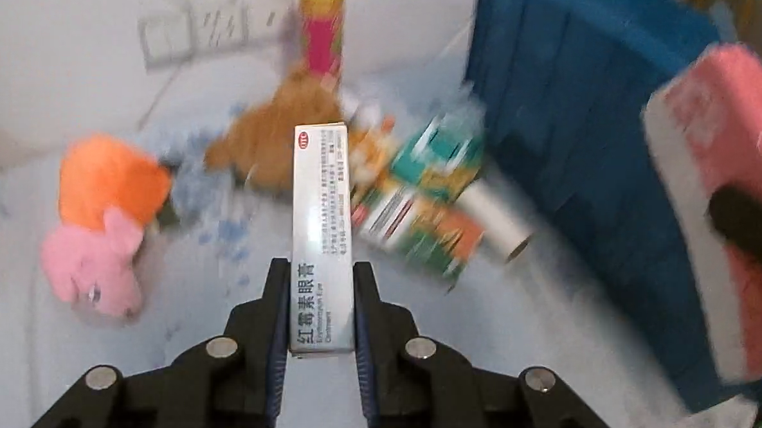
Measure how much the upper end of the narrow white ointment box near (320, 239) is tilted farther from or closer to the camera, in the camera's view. 24 deg farther
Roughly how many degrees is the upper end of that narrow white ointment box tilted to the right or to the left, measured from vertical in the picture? 2 deg right
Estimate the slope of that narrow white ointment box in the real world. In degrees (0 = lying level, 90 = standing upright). 16 deg
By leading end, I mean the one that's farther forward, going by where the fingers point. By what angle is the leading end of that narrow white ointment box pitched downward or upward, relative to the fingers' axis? 43 deg up
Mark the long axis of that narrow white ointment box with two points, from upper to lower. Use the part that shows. (324, 121) and (317, 356)
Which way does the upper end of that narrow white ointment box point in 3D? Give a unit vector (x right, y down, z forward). x=-0.05, y=-0.90, z=0.43
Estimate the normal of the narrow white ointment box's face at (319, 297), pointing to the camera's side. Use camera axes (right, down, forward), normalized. x=-0.03, y=-0.38, z=-0.93
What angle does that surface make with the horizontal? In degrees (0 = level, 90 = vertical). 21 deg
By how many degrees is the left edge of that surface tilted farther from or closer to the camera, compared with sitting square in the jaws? 11 deg farther
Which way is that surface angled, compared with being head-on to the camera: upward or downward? up
